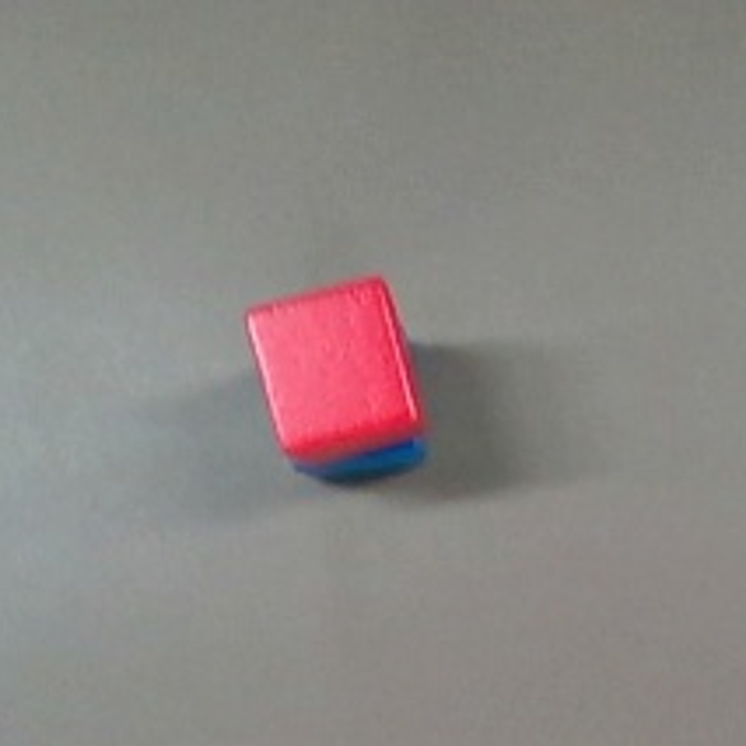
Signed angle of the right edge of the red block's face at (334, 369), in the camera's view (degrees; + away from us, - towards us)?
-10
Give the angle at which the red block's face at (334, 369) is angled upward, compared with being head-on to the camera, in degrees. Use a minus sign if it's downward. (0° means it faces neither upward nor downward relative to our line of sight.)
3
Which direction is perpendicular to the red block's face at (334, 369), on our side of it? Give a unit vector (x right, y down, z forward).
x=-0.14, y=-0.04, z=-0.99
